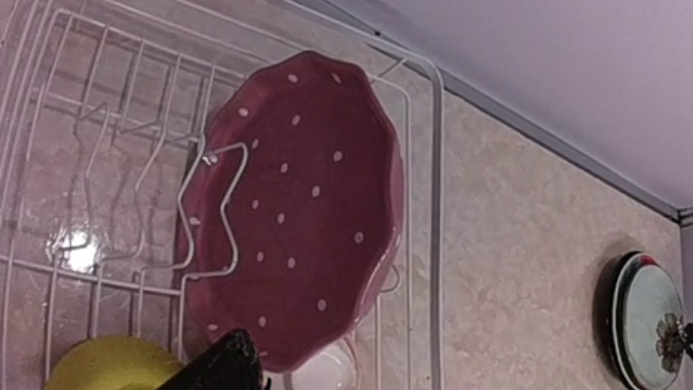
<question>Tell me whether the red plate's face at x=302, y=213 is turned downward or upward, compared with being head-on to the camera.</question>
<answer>Upward.</answer>
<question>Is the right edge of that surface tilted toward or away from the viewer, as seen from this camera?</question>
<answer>Toward the viewer.</answer>
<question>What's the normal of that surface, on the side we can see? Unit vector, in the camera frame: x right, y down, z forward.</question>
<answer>[-0.66, -0.23, -0.72]</answer>
